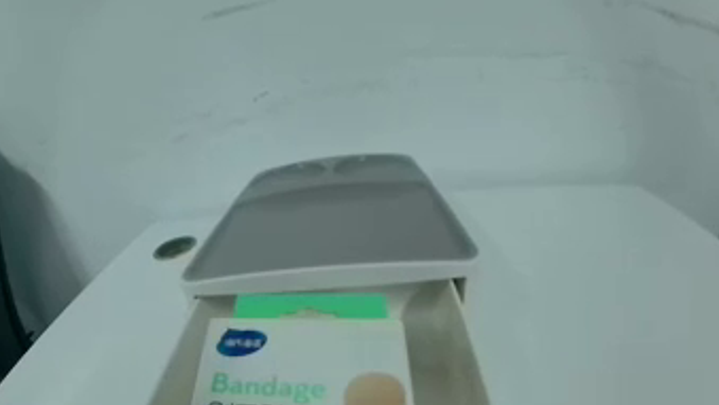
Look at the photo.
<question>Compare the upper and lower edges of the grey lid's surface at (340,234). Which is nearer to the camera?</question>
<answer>Lower.</answer>
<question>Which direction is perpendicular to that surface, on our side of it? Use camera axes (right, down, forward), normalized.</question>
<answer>[-0.07, -0.92, -0.39]</answer>
